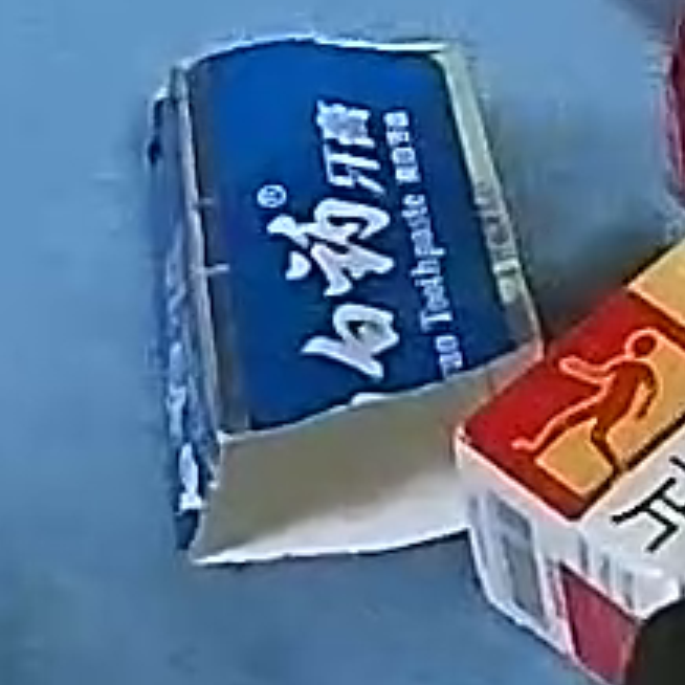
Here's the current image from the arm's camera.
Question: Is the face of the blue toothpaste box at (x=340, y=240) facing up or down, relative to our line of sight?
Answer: Up

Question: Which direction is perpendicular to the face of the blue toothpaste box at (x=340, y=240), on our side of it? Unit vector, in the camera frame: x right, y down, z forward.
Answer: (-0.05, -0.64, -0.77)

